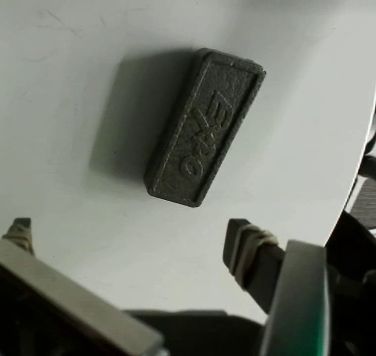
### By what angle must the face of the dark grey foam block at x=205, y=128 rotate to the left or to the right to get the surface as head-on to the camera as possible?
turn it to the left by 15°

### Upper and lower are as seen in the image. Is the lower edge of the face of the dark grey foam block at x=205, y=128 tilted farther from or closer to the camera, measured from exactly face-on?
farther from the camera

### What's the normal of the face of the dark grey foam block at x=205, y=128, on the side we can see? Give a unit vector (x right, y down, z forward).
(0.21, 0.36, -0.91)

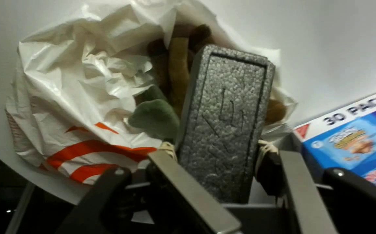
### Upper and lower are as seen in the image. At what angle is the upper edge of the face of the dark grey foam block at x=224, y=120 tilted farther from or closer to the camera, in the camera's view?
farther from the camera by 2°

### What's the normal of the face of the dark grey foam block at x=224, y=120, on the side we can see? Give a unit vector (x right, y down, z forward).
(0.19, -0.05, -0.98)

